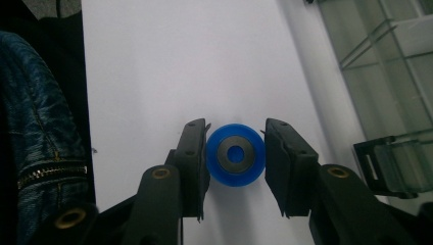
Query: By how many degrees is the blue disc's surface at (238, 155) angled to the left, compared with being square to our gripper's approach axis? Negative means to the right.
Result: 2
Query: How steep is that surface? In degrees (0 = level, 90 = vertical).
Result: 8 degrees
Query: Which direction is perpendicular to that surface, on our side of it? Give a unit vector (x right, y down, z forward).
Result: (-0.02, -0.08, -1.00)
